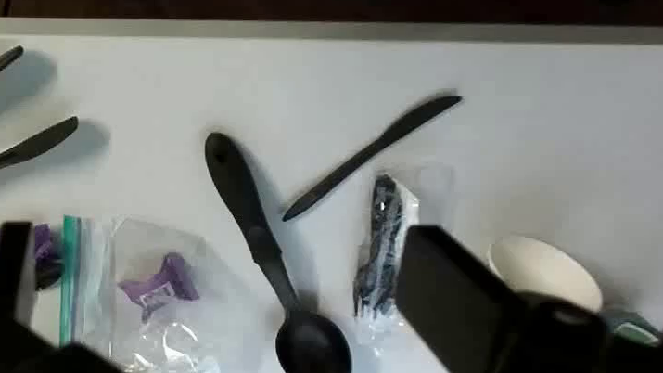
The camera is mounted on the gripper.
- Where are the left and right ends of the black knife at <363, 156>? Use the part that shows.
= <281, 219> and <453, 88>
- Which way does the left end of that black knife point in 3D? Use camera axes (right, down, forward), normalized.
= x=-0.77, y=0.62, z=0.13
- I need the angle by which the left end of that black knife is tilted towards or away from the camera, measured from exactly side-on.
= 4 degrees away
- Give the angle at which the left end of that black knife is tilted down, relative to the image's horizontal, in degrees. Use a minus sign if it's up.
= 37
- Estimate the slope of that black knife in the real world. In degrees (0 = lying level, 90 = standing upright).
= 1 degree
